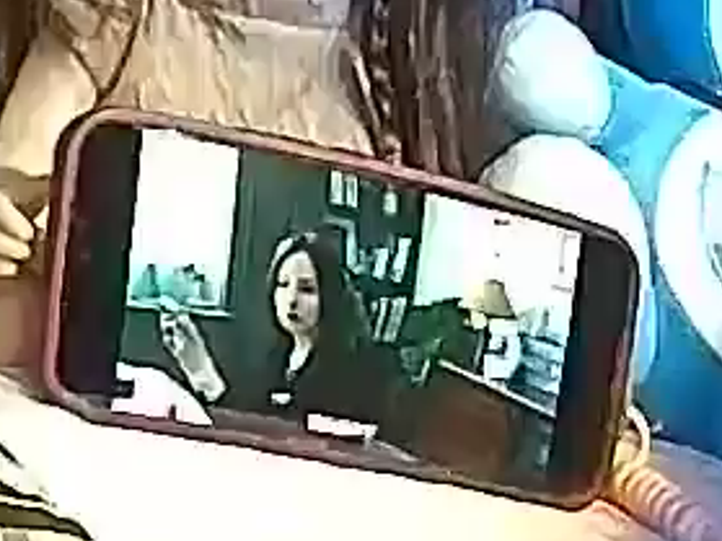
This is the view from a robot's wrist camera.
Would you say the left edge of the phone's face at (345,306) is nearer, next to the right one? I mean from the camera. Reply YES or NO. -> YES
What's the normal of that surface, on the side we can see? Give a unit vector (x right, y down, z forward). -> (0.40, 0.06, -0.91)
